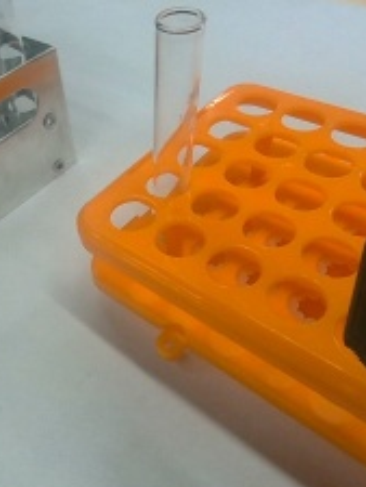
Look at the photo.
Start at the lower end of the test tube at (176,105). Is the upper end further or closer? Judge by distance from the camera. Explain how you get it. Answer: Ends: upper (181,7); lower (172,193)
Axis, lower to upper (right, down, forward): (0.05, -0.65, -0.76)
Result: closer
